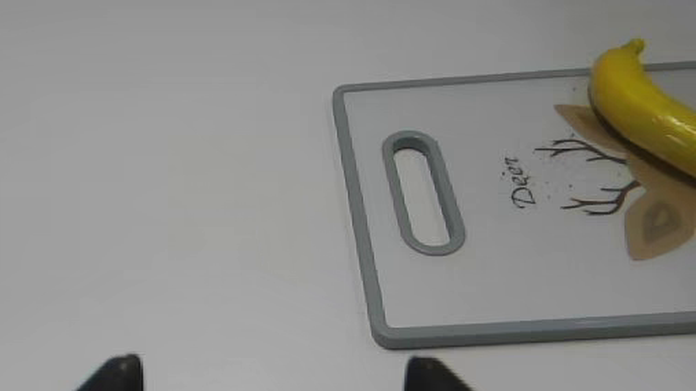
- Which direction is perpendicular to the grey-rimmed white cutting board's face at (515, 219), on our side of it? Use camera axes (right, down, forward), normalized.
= [0.05, -0.67, -0.74]
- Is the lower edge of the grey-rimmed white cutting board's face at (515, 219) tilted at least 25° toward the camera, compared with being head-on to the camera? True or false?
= true
